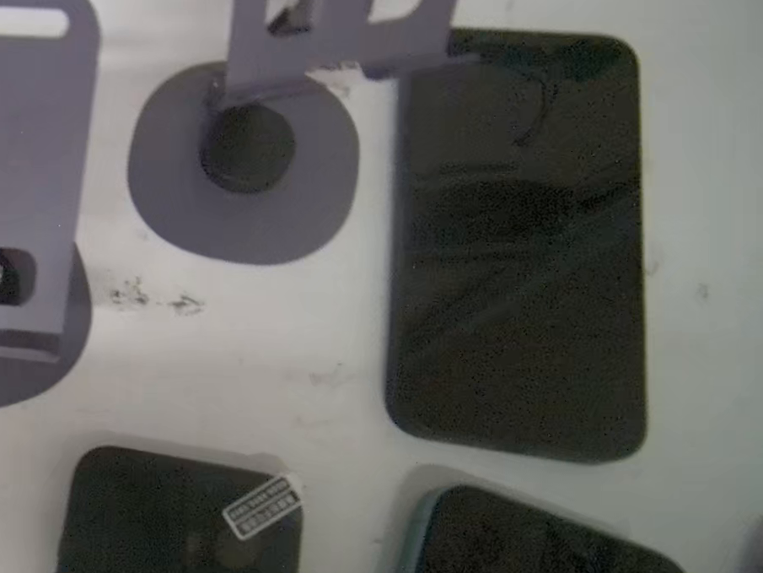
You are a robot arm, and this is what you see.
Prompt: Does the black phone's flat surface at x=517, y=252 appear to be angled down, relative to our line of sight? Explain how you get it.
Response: Normal (right, down, forward): x=0.45, y=-0.44, z=-0.78
Result: No.

